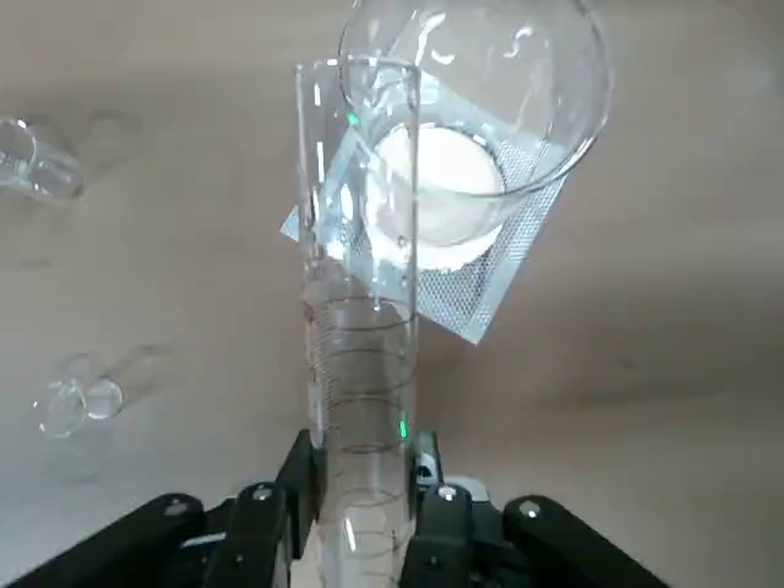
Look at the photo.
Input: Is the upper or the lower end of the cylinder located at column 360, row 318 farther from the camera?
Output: lower
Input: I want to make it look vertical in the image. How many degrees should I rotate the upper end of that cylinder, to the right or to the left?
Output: turn it 2° right
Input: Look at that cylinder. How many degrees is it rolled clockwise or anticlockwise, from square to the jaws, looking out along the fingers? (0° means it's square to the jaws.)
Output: 1° anticlockwise
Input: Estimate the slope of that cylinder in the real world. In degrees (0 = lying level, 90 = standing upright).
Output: 17°
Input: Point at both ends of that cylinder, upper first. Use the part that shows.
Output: column 351, row 57 and column 370, row 587
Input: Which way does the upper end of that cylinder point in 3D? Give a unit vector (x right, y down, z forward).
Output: [-0.02, -0.98, -0.20]
